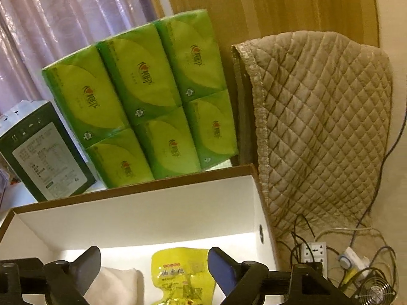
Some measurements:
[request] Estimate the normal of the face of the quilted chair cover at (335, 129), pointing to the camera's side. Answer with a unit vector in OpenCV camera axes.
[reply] [0.14, 0.44, -0.89]
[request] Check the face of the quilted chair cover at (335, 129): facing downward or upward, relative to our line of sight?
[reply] down
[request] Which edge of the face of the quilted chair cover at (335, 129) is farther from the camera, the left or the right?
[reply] right
